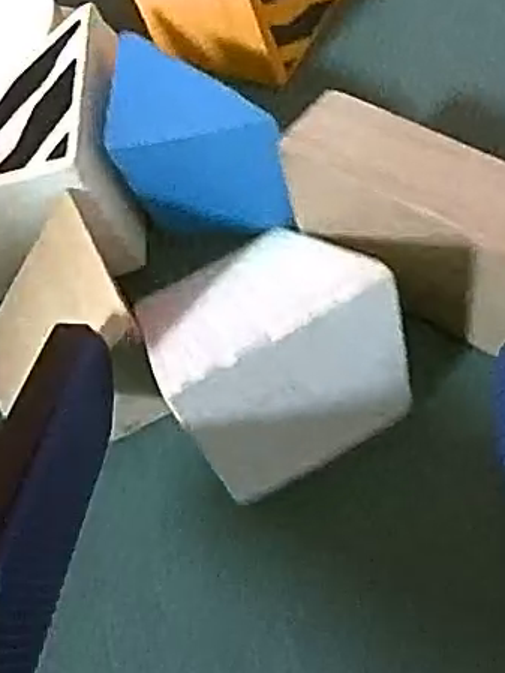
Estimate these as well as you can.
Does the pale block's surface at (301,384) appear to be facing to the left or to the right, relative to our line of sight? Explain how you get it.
Normal (right, down, forward): x=0.39, y=0.68, z=-0.62
Result: right
